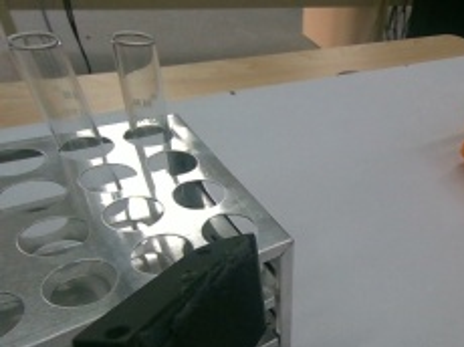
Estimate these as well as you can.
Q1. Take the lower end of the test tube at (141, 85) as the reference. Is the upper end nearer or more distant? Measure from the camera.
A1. Nearer.

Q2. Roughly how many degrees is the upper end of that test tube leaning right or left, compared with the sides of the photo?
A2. Left by 10 degrees.

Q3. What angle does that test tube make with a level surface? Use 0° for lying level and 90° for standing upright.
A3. 87 degrees.

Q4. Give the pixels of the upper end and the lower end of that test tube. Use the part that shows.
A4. (131, 32) and (150, 135)

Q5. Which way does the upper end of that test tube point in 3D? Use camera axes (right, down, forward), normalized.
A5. (-0.02, -0.83, -0.56)

